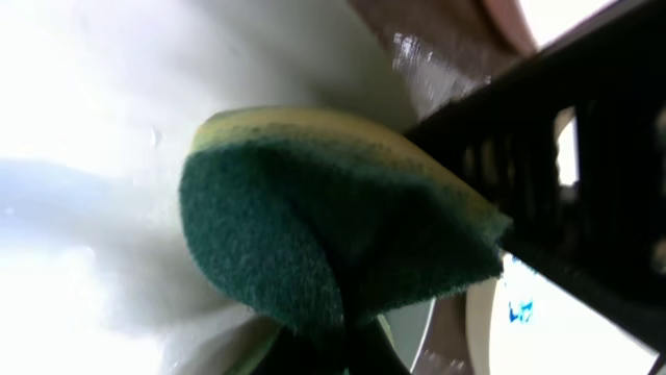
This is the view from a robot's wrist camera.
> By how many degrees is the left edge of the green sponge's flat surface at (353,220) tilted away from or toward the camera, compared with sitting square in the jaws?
2° toward.
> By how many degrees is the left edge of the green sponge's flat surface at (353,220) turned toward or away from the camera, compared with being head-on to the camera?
6° toward.
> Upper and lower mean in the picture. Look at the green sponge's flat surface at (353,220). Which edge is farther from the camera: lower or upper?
Lower.
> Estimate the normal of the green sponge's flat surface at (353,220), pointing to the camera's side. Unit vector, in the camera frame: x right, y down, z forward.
x=0.04, y=0.17, z=-0.98
